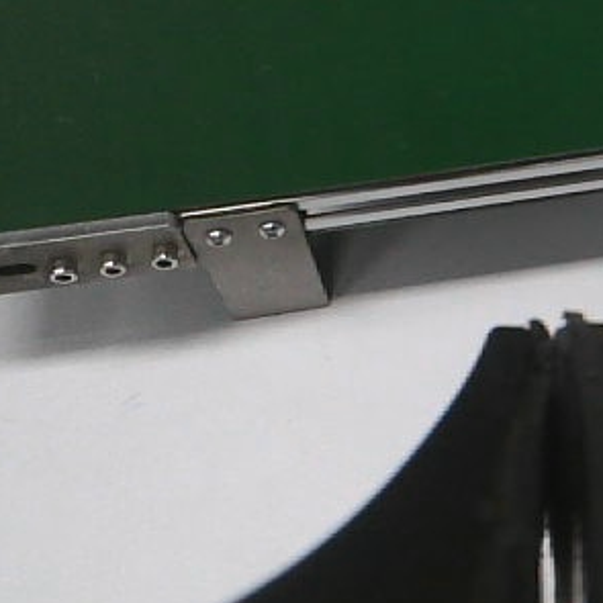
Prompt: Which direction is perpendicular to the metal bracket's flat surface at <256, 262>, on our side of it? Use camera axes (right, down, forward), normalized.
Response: (0.07, 0.89, -0.45)

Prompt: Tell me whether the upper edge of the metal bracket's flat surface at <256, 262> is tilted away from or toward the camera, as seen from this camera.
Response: toward

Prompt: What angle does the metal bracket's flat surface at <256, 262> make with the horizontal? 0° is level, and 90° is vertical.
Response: 89 deg

